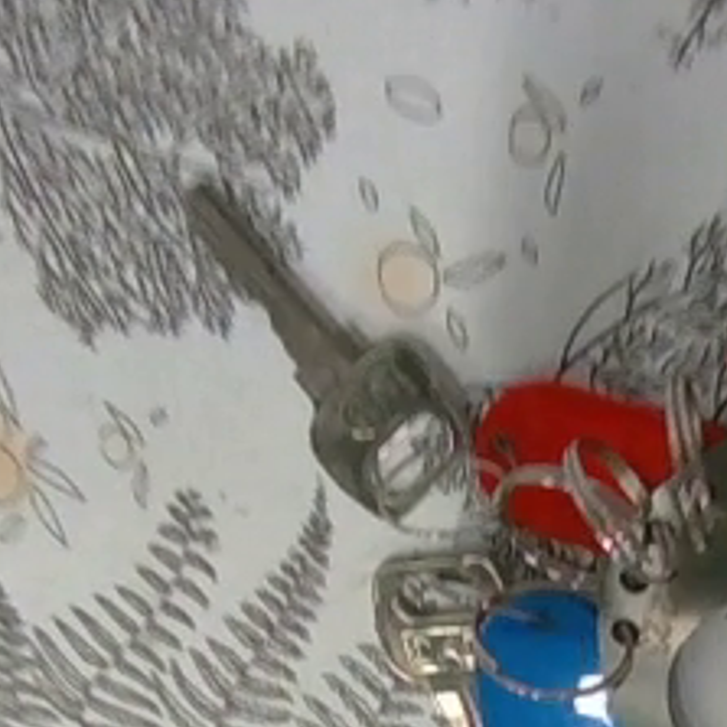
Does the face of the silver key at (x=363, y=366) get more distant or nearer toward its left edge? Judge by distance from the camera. More distant
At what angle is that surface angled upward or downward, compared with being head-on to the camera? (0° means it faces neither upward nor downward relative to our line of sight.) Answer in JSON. {"direction": "down", "degrees": 9}
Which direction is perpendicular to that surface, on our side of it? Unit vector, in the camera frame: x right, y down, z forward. (-0.45, 0.14, -0.88)
